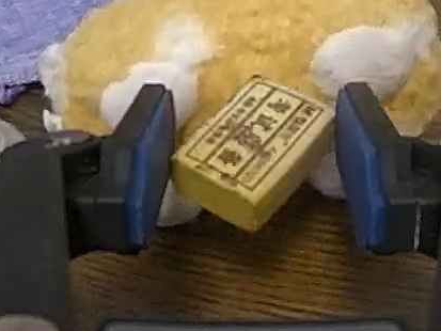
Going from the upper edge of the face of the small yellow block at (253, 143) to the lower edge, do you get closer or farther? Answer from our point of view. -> Closer.
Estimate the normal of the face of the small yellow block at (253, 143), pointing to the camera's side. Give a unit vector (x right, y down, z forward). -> (-0.01, -0.64, -0.77)
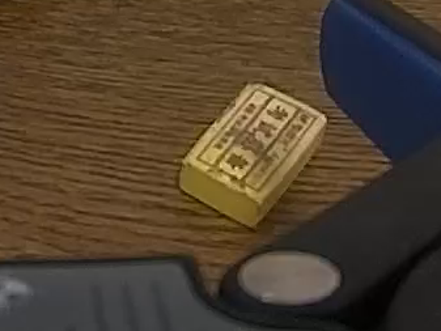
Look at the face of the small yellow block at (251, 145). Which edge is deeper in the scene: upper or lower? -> The upper edge.
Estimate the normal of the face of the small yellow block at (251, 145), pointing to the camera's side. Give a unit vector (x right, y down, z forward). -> (0.09, -0.62, -0.78)
